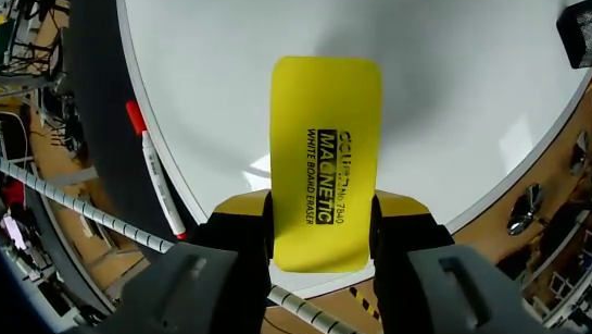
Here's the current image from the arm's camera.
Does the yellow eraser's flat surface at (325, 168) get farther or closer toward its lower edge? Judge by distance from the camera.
Farther
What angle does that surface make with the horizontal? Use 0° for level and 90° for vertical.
5 deg
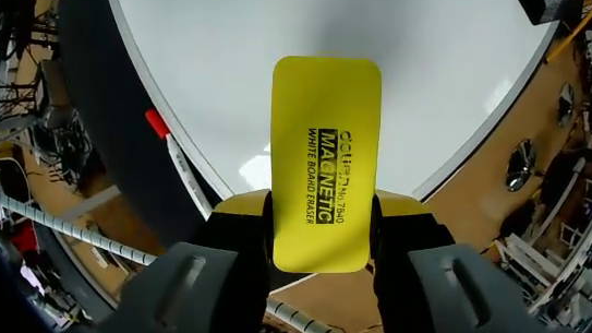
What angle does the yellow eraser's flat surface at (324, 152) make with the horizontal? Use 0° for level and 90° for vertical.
12 deg
